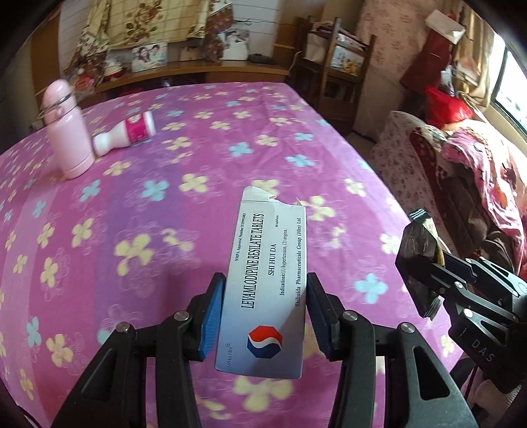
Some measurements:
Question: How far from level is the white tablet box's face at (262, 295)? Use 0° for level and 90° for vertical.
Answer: 10°.

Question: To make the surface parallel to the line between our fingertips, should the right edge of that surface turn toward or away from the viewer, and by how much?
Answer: Turn it away from the viewer by 1°.

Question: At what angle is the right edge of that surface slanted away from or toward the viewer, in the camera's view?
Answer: 0°.

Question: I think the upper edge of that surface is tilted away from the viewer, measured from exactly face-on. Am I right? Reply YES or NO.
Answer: YES

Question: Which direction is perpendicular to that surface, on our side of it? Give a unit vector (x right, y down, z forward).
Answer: x=0.01, y=-0.56, z=-0.83

